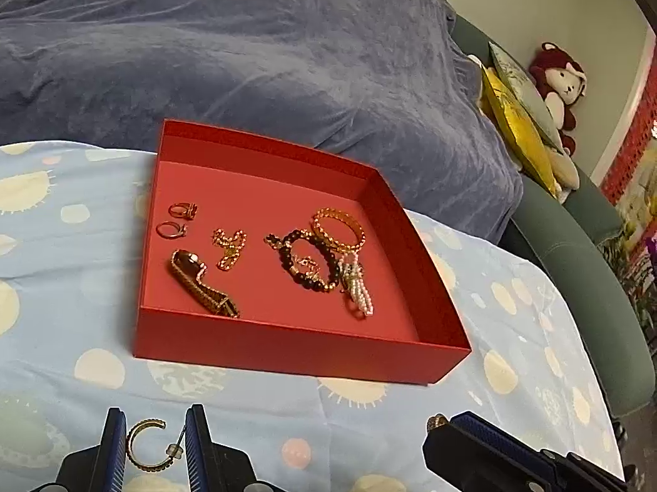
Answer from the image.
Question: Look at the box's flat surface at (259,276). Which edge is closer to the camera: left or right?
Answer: Left.

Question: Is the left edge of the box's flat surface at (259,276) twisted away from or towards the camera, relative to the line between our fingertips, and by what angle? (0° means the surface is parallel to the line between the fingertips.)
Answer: 6 degrees towards.

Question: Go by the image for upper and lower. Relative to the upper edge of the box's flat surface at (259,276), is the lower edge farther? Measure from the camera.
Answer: No.

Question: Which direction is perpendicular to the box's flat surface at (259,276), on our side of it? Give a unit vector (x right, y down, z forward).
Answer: x=0.42, y=-0.72, z=-0.56

